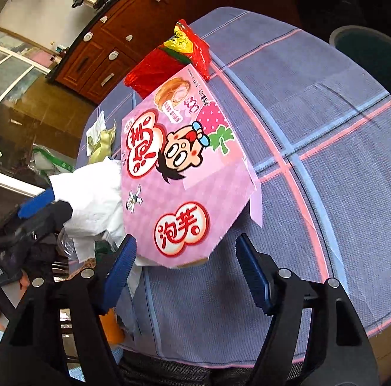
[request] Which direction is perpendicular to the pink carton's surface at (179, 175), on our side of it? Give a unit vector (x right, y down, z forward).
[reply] (-0.53, -0.26, -0.81)
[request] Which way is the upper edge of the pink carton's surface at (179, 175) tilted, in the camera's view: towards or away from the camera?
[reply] Away from the camera.
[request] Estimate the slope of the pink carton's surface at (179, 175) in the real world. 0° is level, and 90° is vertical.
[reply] 2 degrees.
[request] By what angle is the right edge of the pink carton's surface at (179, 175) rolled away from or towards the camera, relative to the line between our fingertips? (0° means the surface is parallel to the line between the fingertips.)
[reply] 35 degrees towards the camera.
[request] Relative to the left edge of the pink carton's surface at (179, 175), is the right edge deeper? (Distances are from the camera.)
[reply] No.
